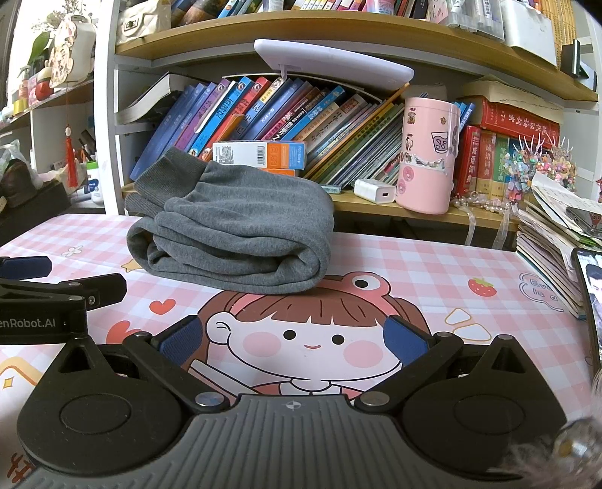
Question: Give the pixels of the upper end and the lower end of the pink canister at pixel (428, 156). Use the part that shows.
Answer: (433, 98) and (419, 213)

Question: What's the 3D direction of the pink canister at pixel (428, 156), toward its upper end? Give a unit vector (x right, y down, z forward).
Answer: x=0.06, y=-0.92, z=-0.38

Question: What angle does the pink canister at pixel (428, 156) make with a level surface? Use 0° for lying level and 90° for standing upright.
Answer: 87°

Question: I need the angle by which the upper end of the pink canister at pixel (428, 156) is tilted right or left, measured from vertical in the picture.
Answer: right by 7°

